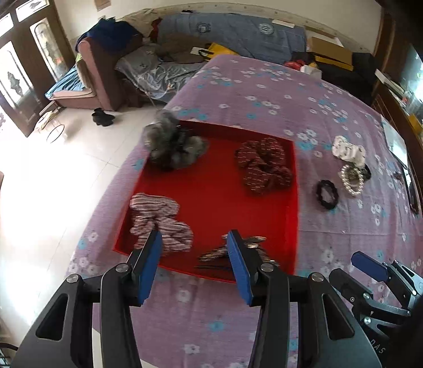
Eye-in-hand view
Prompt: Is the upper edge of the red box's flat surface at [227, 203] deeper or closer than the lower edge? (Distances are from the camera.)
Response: Deeper

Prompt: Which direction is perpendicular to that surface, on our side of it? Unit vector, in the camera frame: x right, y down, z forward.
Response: (0.02, -0.46, -0.89)

